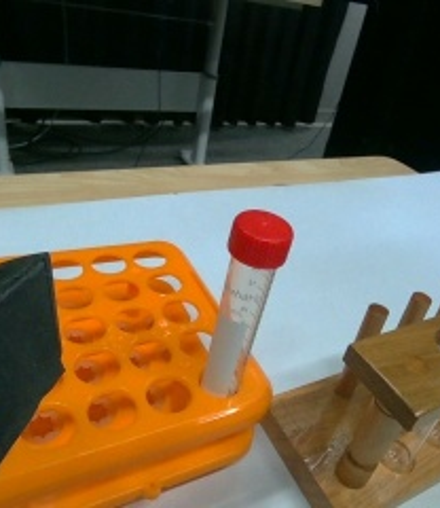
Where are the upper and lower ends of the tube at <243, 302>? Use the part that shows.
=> <269, 211> and <217, 396>
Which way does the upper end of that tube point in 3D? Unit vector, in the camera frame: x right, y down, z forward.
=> x=0.20, y=-0.84, z=-0.51
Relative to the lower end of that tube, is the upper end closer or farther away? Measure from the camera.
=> closer
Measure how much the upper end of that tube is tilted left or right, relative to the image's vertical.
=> 16 deg right
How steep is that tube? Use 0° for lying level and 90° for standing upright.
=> 87 deg
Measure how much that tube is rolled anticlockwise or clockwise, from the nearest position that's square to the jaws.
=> 13 deg clockwise
